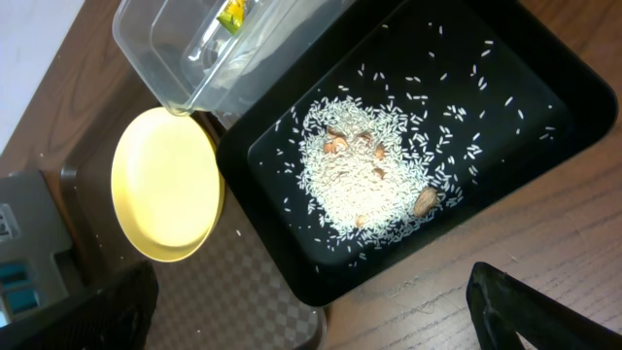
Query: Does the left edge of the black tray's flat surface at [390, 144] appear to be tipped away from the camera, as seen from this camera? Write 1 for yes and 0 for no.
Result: 1
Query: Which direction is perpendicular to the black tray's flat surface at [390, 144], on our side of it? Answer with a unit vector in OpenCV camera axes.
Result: [-0.42, 0.03, -0.91]
